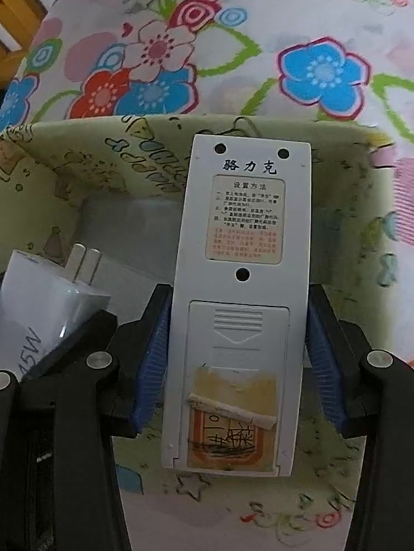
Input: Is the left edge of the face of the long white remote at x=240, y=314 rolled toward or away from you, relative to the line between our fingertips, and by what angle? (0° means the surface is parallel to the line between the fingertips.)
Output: away from me by 1 degree
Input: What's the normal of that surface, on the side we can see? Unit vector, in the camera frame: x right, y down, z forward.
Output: (-0.10, -0.12, -0.99)
